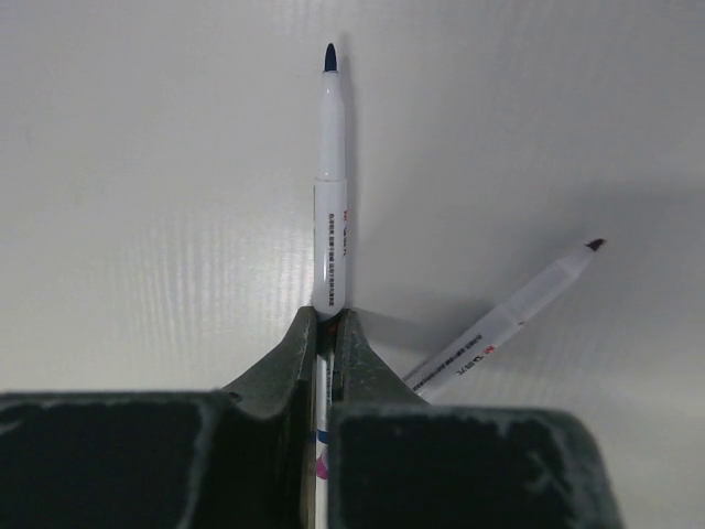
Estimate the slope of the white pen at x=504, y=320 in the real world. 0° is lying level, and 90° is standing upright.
2 deg
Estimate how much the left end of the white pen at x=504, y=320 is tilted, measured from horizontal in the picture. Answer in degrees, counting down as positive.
38
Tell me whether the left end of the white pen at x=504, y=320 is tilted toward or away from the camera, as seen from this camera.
Away from the camera
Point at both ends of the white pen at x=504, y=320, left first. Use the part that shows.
x=413, y=392 and x=605, y=241
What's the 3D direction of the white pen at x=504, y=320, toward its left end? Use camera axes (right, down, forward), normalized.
(-0.66, 0.66, 0.36)
